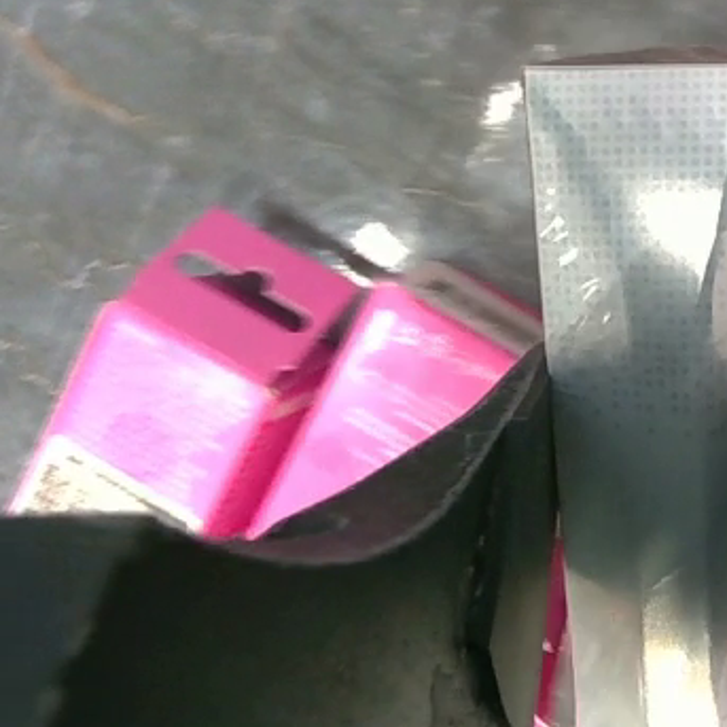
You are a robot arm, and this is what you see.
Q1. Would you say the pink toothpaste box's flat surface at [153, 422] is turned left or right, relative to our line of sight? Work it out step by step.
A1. Normal (right, down, forward): x=-0.39, y=0.23, z=-0.89
Result: Left

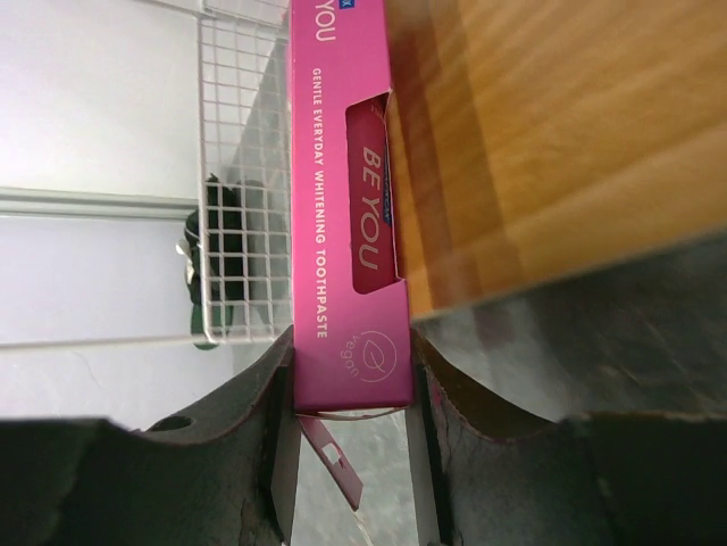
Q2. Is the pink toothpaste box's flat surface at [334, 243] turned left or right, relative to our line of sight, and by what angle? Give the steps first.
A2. Normal (right, down, forward): x=-0.03, y=-0.27, z=-0.96
Result: 6° left

